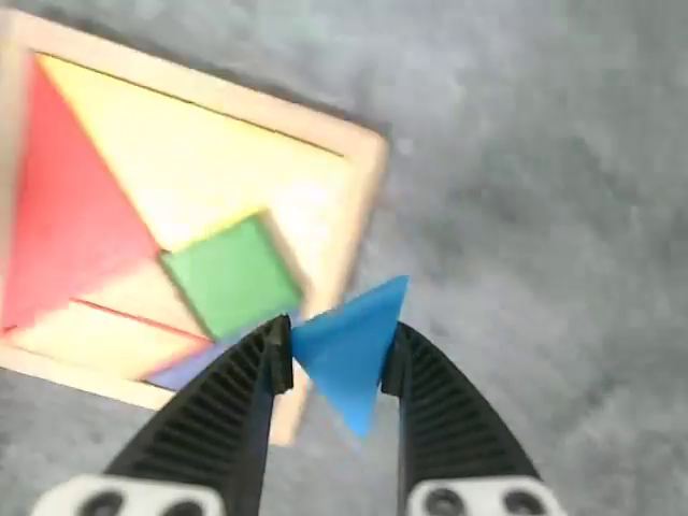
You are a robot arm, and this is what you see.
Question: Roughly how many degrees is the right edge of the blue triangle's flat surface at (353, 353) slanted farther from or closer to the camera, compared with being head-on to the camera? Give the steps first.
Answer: Normal (right, down, forward): (-0.05, 0.15, -0.99)
Result: closer by 2 deg

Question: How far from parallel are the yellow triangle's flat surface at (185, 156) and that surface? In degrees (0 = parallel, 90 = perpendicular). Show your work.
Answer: Normal (right, down, forward): (-0.03, 0.25, -0.97)
Other normal: (-0.05, 0.15, -0.99)
Result: 6 deg

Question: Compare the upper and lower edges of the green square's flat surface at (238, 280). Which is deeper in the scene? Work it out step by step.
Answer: Normal (right, down, forward): (-0.02, 0.23, -0.97)
Result: lower

